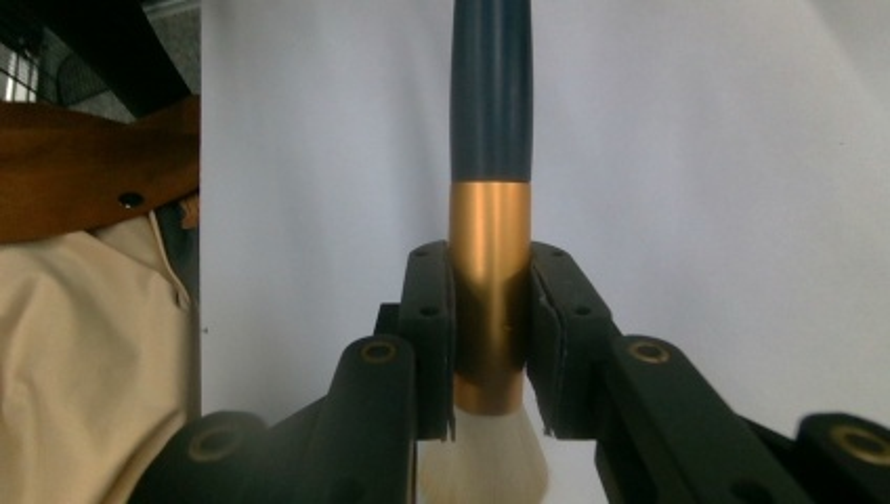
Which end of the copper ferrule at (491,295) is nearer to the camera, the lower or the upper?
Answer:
upper
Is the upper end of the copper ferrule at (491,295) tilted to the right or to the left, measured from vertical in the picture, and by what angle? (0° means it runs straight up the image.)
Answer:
1 degree right
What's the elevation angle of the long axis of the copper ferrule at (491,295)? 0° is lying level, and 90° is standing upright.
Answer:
30 degrees
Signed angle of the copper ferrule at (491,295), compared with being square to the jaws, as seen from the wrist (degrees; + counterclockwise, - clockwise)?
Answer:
0
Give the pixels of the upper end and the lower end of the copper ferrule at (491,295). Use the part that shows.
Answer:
(493,181) and (488,414)
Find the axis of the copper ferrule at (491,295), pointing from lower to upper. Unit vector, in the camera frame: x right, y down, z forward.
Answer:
[0.00, -0.98, -0.22]
